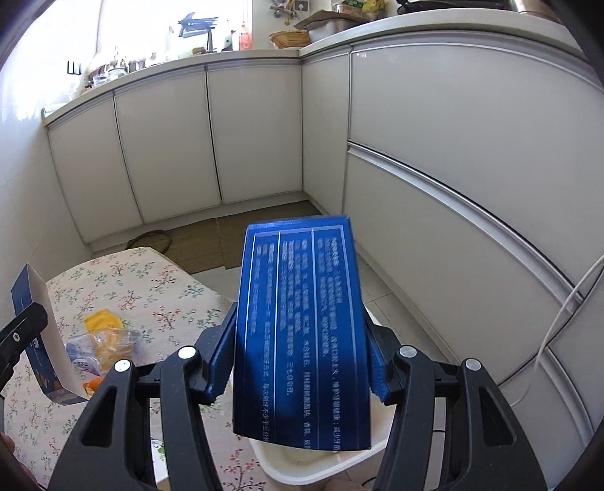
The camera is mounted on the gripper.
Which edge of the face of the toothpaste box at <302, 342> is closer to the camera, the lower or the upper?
Lower
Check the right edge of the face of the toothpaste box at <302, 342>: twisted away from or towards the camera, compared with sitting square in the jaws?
Towards
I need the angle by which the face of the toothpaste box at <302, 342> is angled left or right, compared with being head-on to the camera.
9° left
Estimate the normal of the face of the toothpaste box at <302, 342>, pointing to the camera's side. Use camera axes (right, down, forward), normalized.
(-0.15, -0.54, -0.83)
